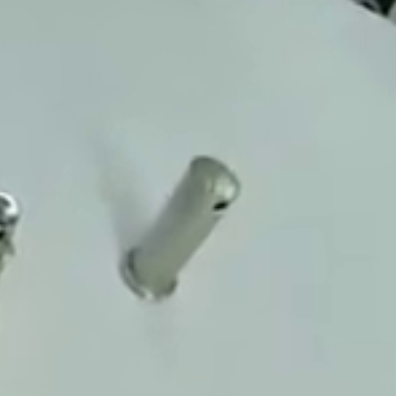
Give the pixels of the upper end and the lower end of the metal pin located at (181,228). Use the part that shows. (225,166) and (134,290)
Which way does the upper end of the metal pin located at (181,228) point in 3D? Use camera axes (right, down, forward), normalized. x=0.49, y=-0.64, z=-0.60
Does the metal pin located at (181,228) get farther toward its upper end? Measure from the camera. no
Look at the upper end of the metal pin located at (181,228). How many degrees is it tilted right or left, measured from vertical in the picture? 36 degrees right
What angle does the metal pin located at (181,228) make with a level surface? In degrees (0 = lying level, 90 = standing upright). 88 degrees
